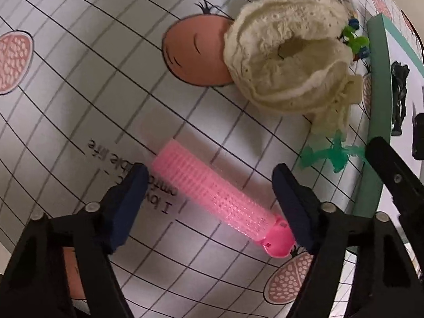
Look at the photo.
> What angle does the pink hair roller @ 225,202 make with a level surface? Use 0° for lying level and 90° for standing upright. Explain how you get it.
Ends: right 294,246; left 160,151
Axis, left to right (right, down, forward): [0.77, 0.62, 0.16]
Up: [0.23, 0.06, -0.97]
Result: 3 deg.
